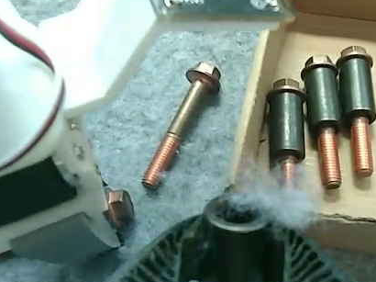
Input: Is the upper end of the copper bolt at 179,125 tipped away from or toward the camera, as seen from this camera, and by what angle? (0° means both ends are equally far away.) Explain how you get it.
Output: Ends: upper 211,64; lower 147,187
Axis, lower to upper (right, down, forward): (0.42, -0.84, 0.33)
Result: 21 degrees away from the camera.
